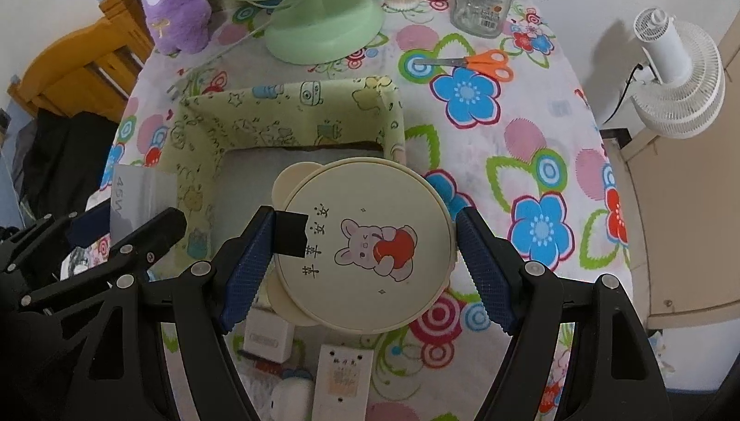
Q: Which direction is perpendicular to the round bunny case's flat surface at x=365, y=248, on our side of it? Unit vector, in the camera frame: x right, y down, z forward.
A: x=0.06, y=-0.13, z=-0.99
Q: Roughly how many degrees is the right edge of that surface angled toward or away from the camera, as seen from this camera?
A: 2 degrees away
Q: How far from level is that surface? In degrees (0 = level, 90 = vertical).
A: 9 degrees
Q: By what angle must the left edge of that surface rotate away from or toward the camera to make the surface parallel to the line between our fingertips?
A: Turn it 3 degrees away from the camera
